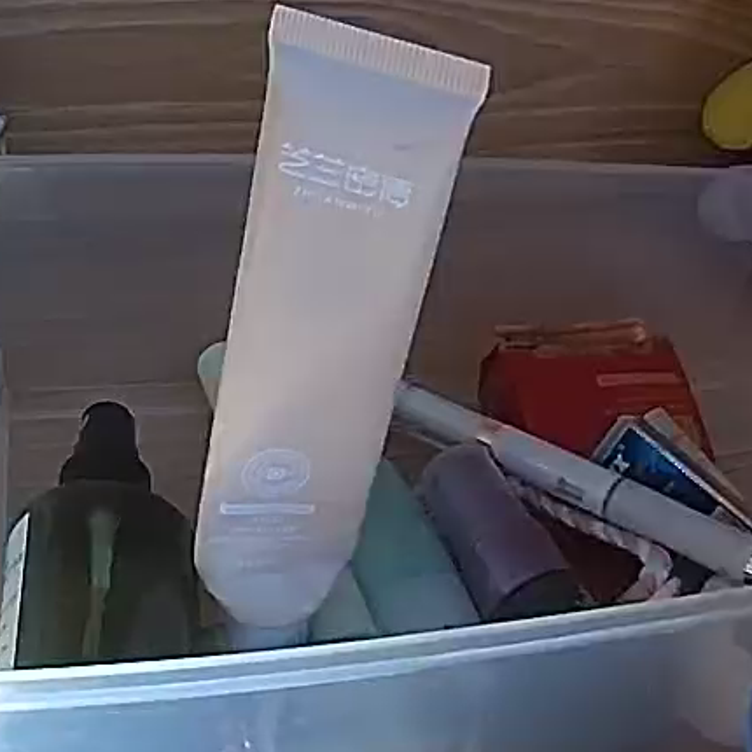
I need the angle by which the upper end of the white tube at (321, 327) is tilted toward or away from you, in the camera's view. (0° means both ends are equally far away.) Toward me by 37°
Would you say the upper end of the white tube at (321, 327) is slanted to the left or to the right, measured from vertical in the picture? To the right
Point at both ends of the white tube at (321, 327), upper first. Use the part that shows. (389, 28) and (254, 627)
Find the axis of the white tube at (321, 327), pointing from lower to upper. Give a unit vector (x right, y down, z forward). (0.21, -0.79, -0.58)
